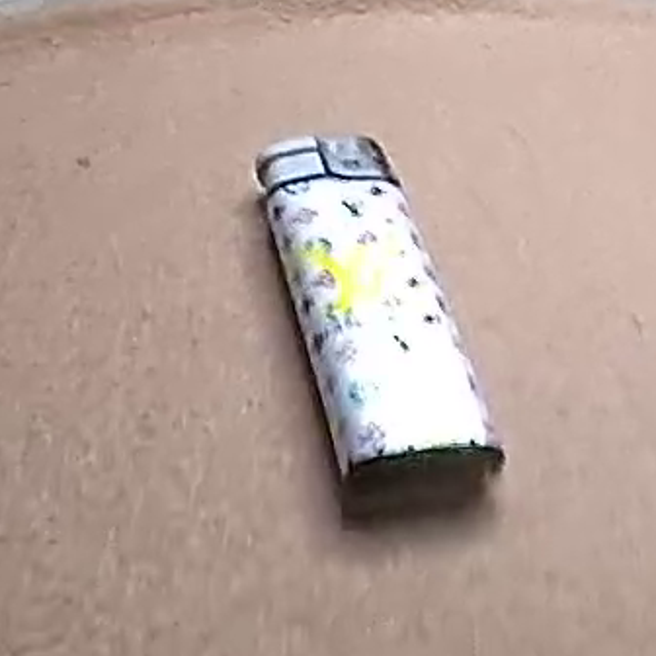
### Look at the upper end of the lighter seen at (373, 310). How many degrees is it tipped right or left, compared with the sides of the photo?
17 degrees left

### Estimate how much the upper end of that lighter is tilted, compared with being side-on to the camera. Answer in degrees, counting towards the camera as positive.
-49

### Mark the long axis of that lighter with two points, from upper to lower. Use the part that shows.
(314, 132) and (425, 491)

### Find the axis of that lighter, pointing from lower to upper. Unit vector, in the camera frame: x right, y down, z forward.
x=-0.15, y=-0.67, z=0.73

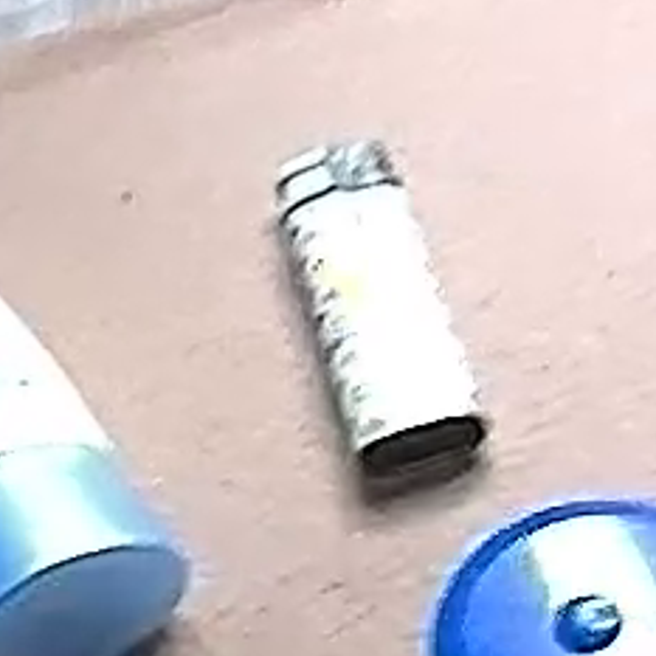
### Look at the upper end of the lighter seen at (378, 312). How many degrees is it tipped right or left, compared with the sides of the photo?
17 degrees left

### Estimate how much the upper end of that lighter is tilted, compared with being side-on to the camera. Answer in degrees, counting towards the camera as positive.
-48

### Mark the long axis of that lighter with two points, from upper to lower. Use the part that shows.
(324, 144) and (429, 483)

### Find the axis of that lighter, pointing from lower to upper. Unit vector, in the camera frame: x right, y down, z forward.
x=-0.17, y=-0.66, z=0.73

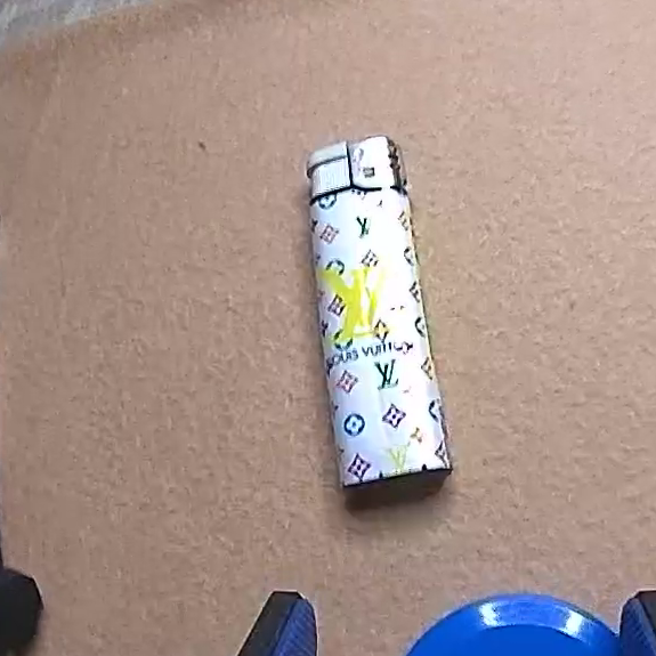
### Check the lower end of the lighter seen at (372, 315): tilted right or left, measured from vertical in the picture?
right

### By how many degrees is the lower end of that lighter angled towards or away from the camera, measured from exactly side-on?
26 degrees towards the camera

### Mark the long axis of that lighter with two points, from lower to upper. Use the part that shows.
(399, 492) and (348, 139)

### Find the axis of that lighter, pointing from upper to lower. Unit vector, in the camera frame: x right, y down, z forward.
x=0.11, y=0.91, z=-0.41

